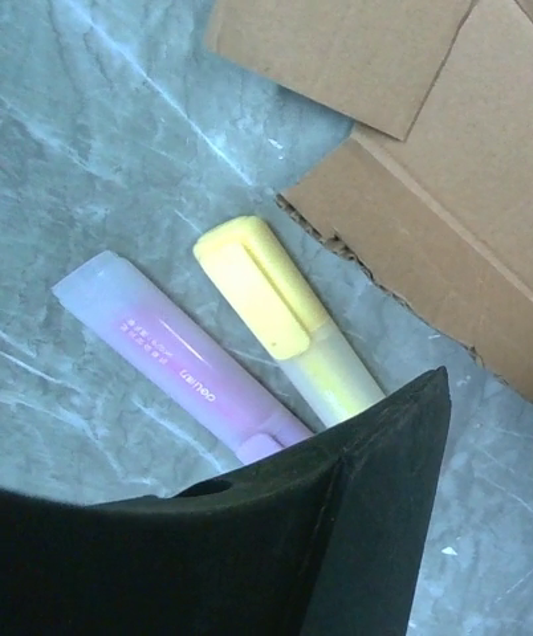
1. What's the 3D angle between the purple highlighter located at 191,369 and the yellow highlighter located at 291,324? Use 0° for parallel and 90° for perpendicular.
12°
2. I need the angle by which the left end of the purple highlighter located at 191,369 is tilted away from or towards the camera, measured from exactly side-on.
4° towards the camera
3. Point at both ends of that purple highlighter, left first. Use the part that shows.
76,268 and 290,455
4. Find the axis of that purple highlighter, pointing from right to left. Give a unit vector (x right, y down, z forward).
(-0.67, -0.74, -0.08)
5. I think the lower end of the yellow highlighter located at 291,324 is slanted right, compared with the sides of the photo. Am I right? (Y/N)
Y
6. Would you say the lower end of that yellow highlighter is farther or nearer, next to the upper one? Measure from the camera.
farther
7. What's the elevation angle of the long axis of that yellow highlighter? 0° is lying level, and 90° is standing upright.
4°
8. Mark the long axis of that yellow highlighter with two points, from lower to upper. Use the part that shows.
358,414 and 218,226
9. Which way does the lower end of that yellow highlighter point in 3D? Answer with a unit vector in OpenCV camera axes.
(0.55, 0.80, 0.24)
